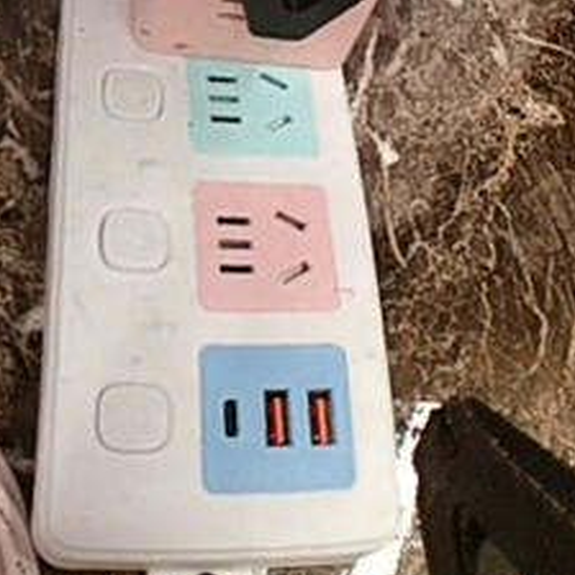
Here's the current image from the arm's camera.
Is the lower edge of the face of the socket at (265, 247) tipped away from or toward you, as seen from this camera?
Toward.
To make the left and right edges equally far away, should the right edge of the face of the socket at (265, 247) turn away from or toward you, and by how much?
Turn it toward me by 16 degrees.
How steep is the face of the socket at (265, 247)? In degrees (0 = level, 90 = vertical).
0 degrees.
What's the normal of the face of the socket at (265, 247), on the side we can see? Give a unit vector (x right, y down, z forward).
(0.27, -0.39, -0.88)
